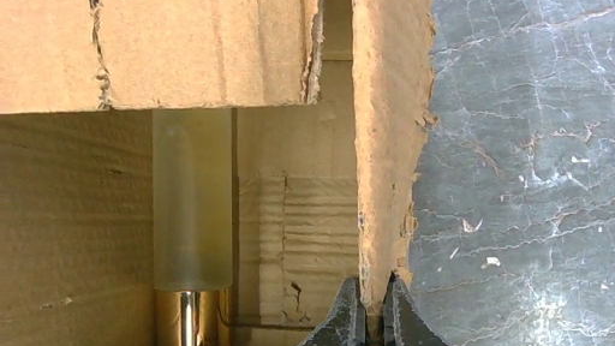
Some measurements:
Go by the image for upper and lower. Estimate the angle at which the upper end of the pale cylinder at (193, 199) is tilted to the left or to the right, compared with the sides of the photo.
Left by 2 degrees
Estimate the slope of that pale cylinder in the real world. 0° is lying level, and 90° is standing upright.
3 degrees
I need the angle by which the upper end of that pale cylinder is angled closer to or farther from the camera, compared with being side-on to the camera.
0 degrees
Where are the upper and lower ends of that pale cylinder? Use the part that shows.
(190, 106) and (196, 290)
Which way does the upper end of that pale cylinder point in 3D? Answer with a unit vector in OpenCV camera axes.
(-0.01, -1.00, 0.05)
